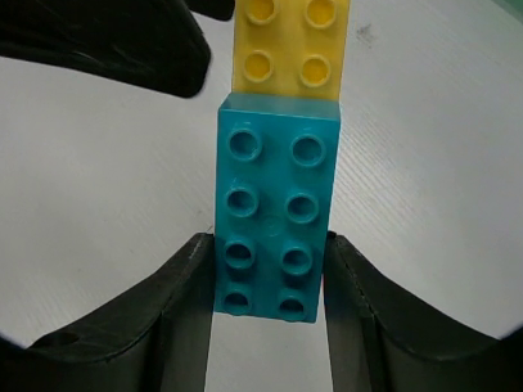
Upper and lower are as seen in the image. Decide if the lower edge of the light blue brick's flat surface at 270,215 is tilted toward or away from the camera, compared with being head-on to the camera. away
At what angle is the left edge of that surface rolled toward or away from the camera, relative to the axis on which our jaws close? away by 5°
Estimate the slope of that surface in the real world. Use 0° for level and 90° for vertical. 38°
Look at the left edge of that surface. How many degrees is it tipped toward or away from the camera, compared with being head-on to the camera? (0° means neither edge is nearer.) away by 7°
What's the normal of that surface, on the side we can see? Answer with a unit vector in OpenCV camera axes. (-0.12, 0.38, -0.92)
